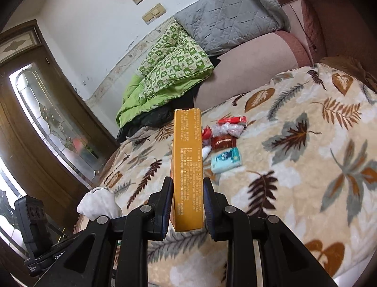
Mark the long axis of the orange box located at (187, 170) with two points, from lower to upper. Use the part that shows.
(187, 232) and (187, 108)
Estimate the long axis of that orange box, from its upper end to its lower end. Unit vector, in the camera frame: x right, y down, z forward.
x=0.00, y=0.99, z=-0.15
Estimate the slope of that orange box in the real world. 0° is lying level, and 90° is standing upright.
40°.
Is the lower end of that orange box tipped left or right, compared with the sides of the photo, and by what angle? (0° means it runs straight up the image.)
0°.
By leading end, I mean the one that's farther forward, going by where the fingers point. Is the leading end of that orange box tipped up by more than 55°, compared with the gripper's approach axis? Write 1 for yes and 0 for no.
1
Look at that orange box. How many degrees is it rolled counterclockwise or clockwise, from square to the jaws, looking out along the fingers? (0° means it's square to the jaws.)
0°.
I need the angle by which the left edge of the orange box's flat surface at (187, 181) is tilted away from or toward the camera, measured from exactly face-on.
4° toward.
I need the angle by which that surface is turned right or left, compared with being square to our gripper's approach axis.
4° right.
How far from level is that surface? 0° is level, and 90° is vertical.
60°.
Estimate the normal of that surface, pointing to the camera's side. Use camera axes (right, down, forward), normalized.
x=0.08, y=-0.14, z=-0.99
